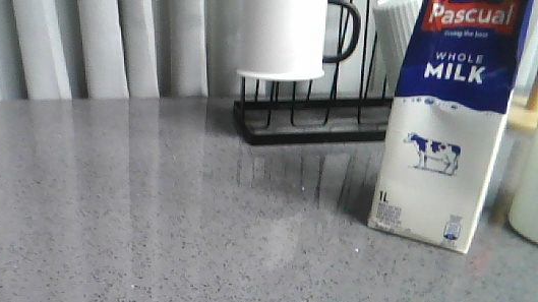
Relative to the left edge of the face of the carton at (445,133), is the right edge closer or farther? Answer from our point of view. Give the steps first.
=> Normal (right, down, forward): [-0.42, 0.29, -0.86]
Result: closer
